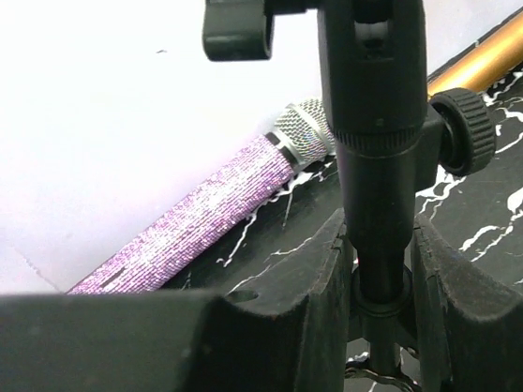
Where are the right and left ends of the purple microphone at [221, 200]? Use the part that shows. [328, 110] and [89, 312]
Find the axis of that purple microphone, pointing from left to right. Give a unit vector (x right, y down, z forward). (0.74, -0.67, 0.01)
